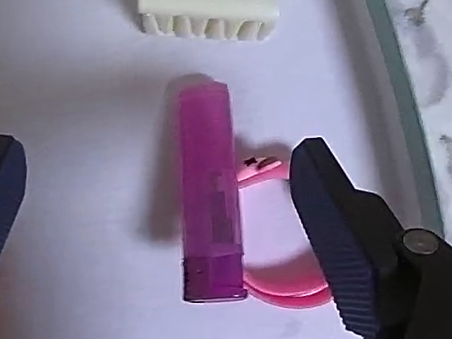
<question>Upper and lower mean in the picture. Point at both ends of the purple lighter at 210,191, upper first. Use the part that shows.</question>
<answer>202,79 and 215,302</answer>
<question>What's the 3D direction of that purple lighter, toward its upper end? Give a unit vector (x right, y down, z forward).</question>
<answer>x=-0.08, y=-0.91, z=0.40</answer>
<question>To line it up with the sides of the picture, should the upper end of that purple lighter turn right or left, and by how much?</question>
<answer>Turn it right by 3°</answer>
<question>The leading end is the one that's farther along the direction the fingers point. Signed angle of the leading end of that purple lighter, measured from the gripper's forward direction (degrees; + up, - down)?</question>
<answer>33</answer>
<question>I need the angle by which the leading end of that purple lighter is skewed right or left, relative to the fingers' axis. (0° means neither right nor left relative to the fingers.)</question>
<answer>0°</answer>
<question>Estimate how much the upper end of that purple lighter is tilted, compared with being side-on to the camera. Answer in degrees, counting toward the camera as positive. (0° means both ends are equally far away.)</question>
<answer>-22</answer>
